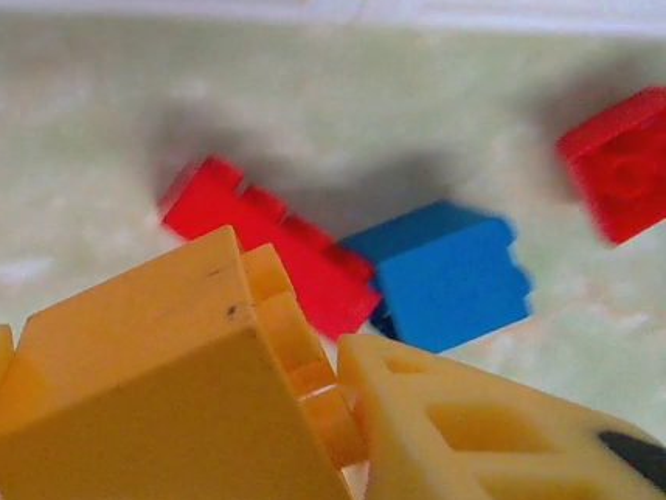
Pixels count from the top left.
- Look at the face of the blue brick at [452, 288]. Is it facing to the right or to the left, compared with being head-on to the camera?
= Right.
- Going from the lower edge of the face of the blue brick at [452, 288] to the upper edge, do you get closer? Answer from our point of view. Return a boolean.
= True
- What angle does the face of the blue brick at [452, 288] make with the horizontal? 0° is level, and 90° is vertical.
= 1°.
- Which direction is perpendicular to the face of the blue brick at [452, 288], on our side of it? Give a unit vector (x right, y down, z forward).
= (0.31, 0.20, -0.93)
